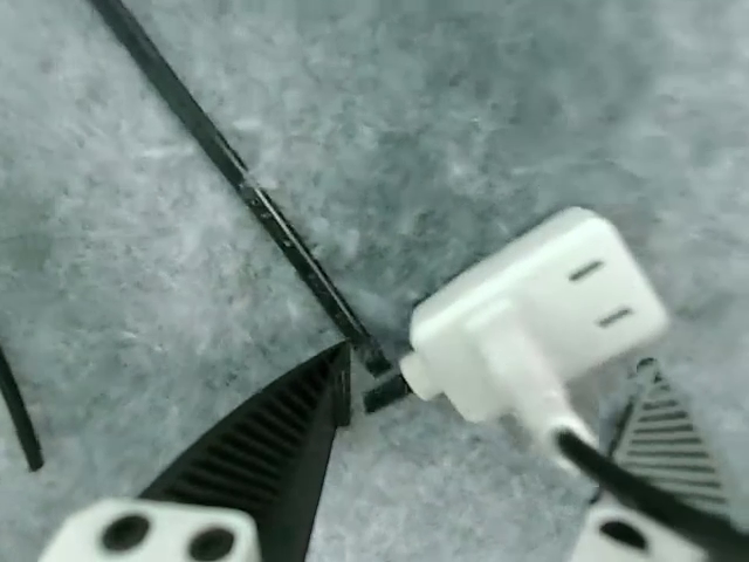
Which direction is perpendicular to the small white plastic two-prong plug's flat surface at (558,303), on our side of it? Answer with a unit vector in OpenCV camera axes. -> (-0.15, 0.17, -0.97)
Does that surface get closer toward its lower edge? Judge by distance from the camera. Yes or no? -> No
